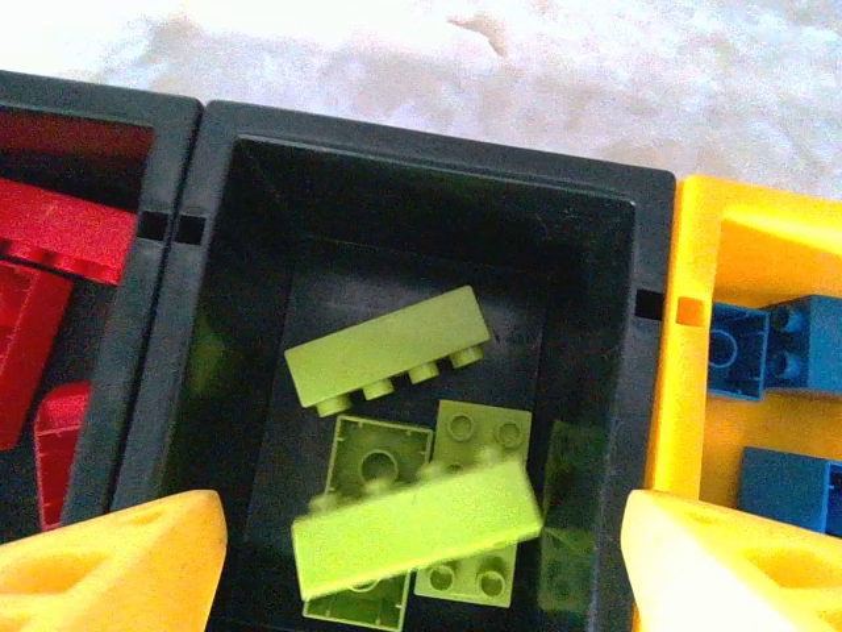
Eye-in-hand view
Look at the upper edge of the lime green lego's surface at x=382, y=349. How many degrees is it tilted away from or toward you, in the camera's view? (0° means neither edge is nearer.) 3° away.
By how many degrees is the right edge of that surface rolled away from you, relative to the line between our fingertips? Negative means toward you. 2
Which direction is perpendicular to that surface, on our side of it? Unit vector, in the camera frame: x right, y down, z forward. x=0.03, y=-0.12, z=-0.99
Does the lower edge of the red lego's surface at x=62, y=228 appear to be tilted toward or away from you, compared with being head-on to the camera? Toward.
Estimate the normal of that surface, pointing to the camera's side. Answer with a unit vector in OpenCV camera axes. x=0.03, y=-0.11, z=-0.99
